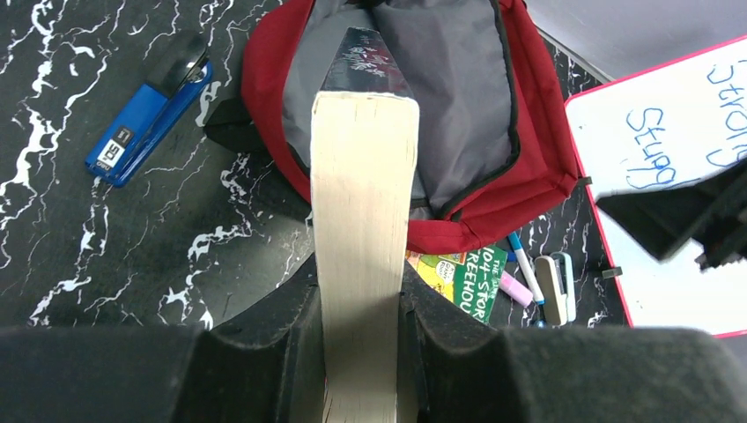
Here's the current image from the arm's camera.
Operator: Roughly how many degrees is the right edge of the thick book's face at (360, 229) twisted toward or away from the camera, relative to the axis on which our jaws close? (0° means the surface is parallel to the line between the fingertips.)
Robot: 0 degrees
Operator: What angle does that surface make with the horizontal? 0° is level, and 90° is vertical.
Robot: 40 degrees
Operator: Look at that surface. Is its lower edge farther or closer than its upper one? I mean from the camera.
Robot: farther
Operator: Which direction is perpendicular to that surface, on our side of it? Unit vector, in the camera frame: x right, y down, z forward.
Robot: (0.01, 0.41, -0.91)
